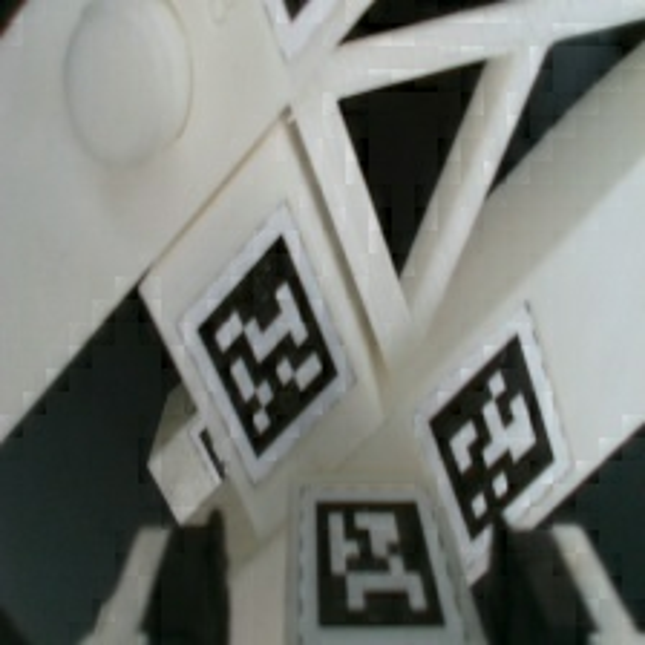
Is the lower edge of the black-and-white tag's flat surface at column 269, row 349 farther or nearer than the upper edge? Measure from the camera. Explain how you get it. Normal (right, down, forward): (0.02, 0.37, -0.93)
Result: farther
